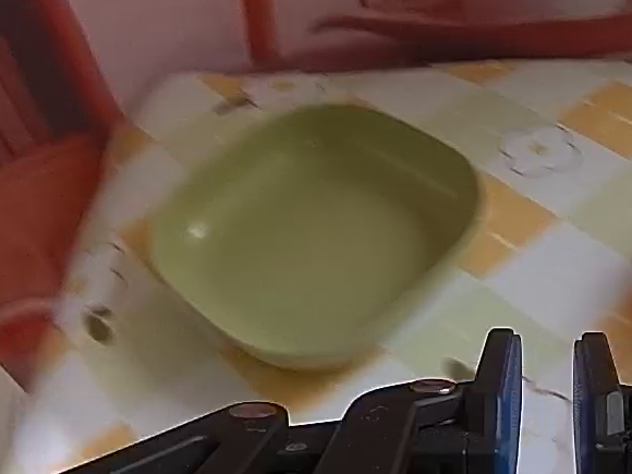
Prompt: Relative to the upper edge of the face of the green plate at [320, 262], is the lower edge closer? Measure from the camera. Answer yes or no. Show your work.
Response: Normal (right, down, forward): [-0.20, -0.65, -0.73]
Result: Yes

